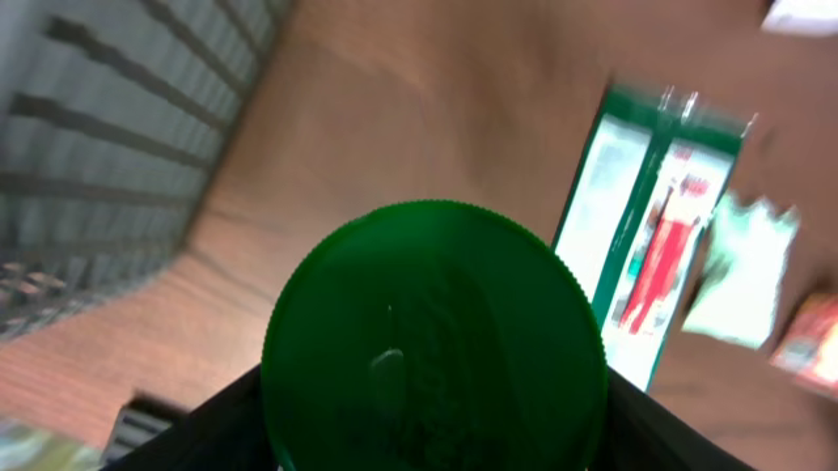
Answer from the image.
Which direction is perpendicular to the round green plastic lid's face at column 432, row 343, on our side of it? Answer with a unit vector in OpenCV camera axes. [-0.01, -0.25, -0.97]
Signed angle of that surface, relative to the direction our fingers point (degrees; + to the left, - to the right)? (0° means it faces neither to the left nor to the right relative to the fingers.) 1
